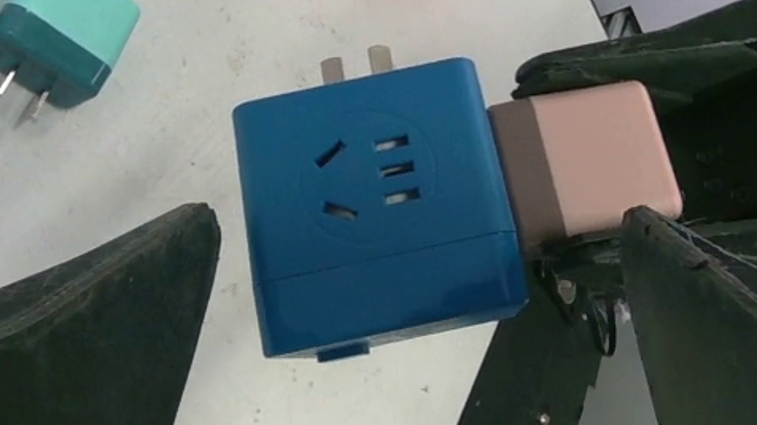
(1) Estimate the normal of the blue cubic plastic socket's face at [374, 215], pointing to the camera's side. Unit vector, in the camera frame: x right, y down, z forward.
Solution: x=-0.09, y=-0.16, z=-0.98
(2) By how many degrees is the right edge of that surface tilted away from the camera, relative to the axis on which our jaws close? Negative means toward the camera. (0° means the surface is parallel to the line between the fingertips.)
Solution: 0
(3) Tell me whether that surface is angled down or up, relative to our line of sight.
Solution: Up.
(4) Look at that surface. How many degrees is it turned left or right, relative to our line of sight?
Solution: 6° left.
